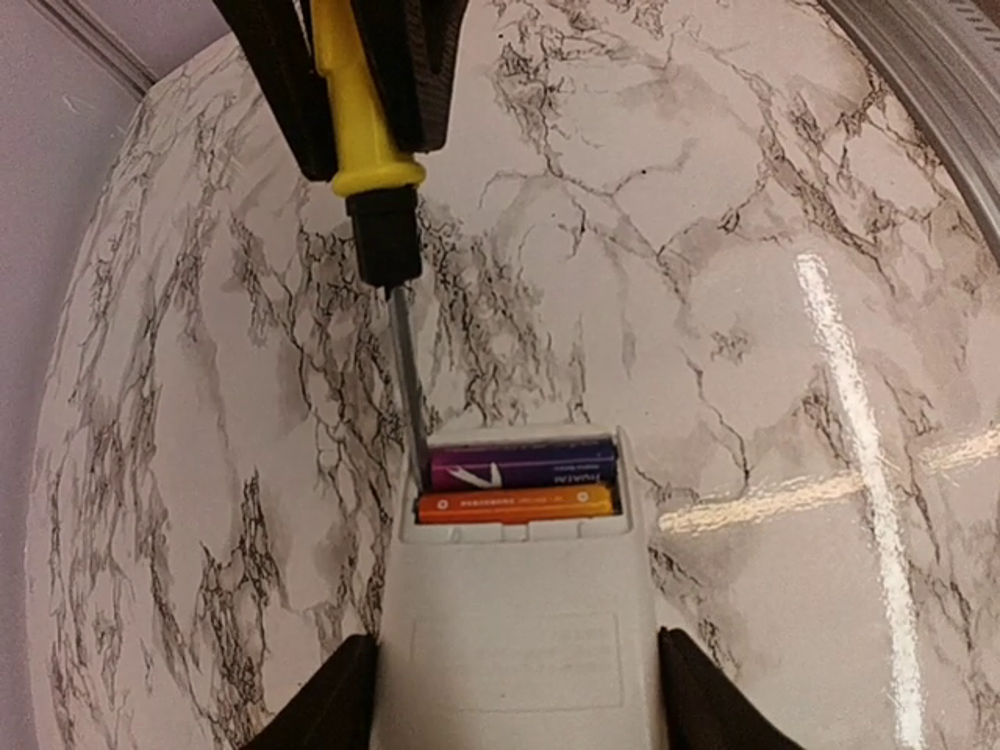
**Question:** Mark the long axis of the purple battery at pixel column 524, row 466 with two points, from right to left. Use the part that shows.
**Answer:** column 617, row 460 and column 431, row 471

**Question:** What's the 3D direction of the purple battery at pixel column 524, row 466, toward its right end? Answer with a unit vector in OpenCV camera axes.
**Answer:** [0.99, -0.07, -0.10]

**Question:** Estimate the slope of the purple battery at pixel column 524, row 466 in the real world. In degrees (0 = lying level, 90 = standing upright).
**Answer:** 12°

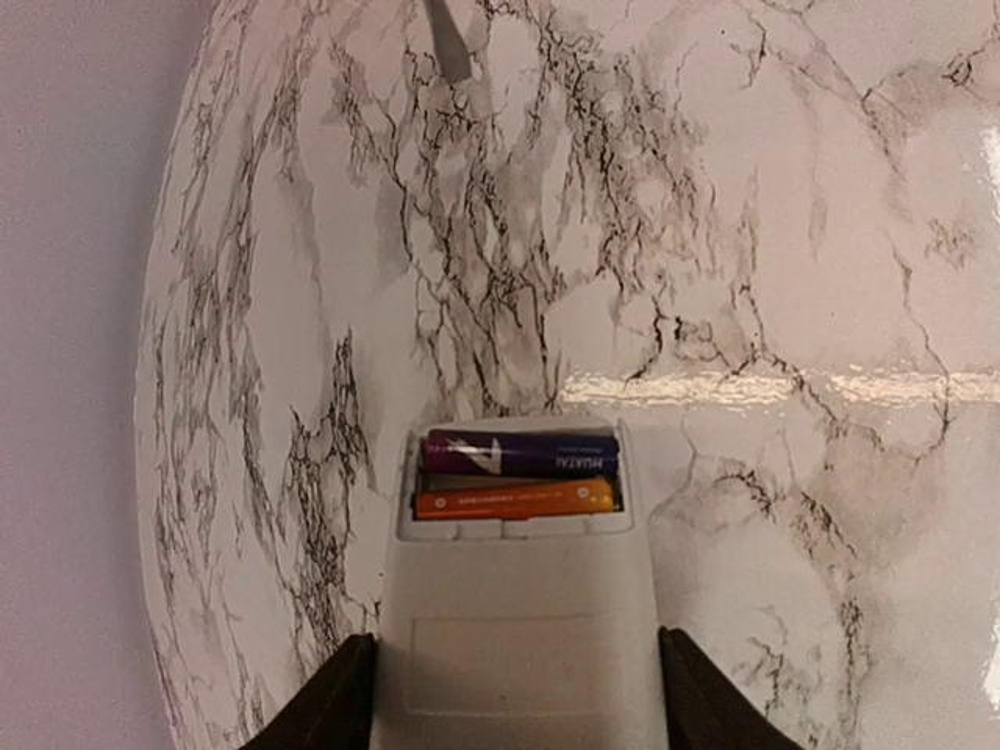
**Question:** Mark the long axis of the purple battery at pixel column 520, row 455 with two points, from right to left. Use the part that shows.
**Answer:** column 618, row 458 and column 423, row 450

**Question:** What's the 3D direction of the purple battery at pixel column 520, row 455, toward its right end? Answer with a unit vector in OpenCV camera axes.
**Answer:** [1.00, 0.04, -0.04]

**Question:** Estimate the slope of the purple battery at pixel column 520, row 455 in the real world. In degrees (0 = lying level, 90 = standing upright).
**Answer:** 31°

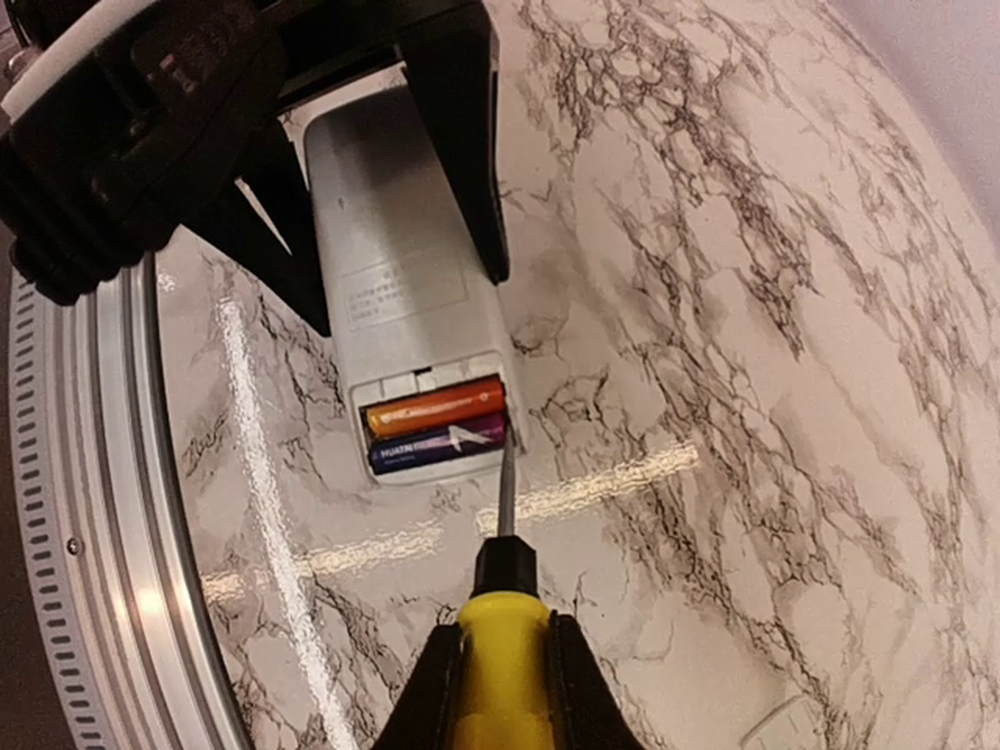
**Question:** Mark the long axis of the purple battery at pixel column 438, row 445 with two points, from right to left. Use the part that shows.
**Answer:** column 507, row 427 and column 369, row 463

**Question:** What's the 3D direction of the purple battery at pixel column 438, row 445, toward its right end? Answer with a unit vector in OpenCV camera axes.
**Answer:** [0.96, -0.27, -0.07]

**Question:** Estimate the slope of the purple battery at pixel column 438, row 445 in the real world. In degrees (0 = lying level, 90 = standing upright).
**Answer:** 12°

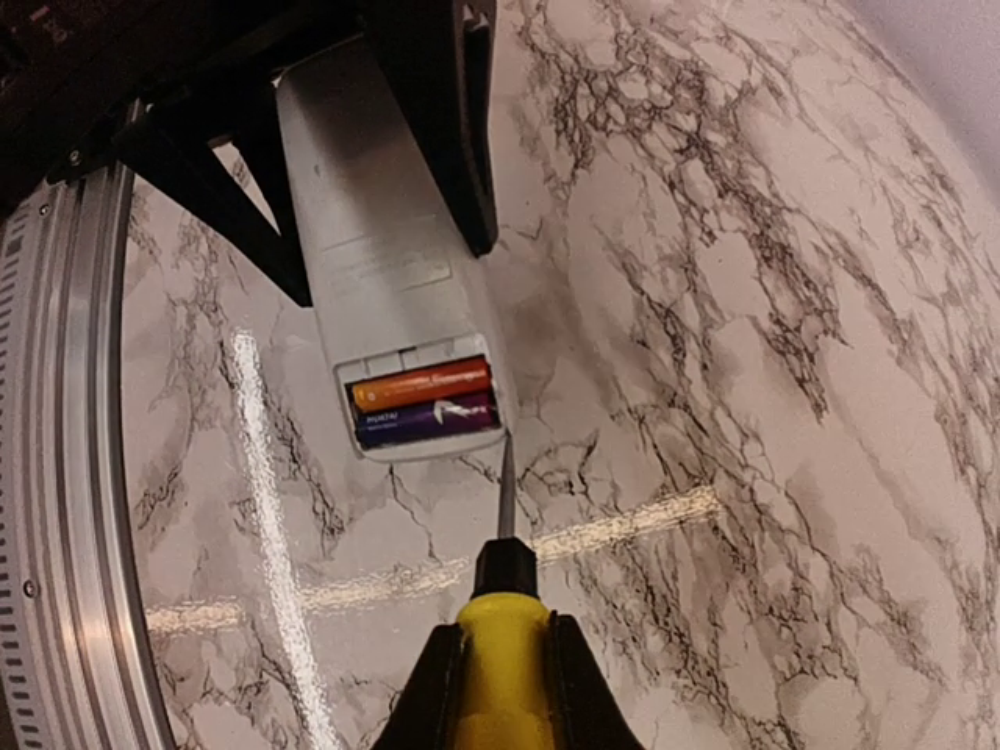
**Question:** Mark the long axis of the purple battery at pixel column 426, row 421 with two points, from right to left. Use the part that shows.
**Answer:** column 495, row 408 and column 356, row 434

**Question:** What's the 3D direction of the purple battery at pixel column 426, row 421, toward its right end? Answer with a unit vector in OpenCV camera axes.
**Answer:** [0.96, -0.20, -0.18]

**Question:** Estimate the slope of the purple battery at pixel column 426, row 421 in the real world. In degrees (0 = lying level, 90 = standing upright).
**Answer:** 15°

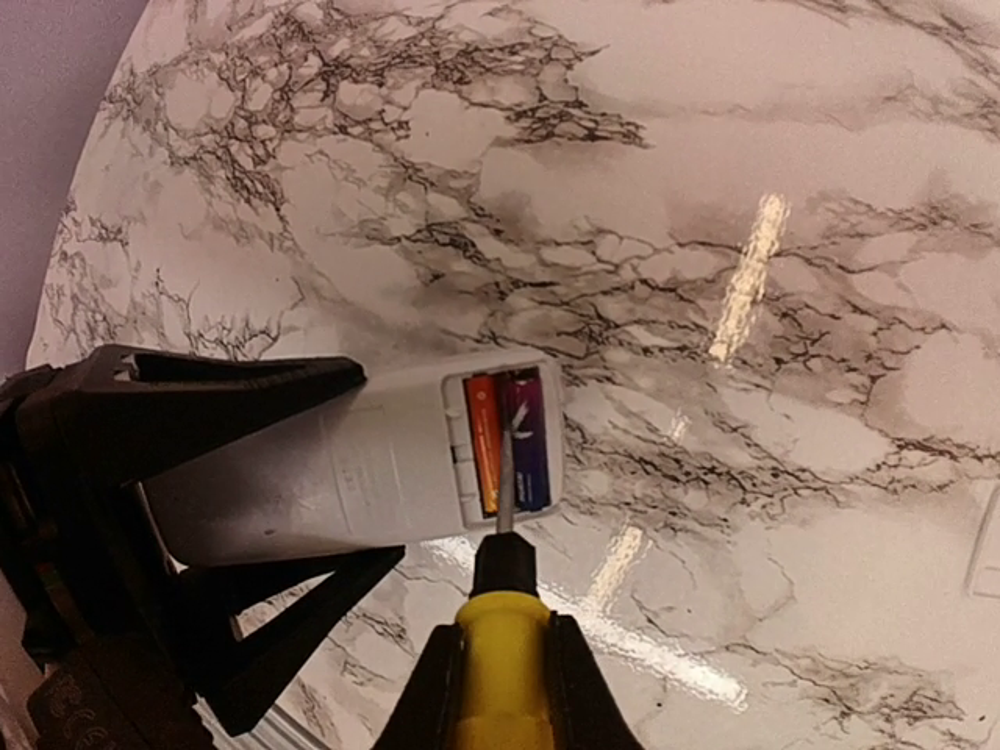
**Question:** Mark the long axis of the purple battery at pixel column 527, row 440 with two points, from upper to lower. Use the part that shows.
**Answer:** column 519, row 369 and column 536, row 510

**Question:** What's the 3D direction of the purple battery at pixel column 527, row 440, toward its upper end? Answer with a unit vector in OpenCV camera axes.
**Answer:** [-0.13, -0.96, -0.25]

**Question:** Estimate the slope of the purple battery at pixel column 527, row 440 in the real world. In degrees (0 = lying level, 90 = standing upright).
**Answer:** 17°

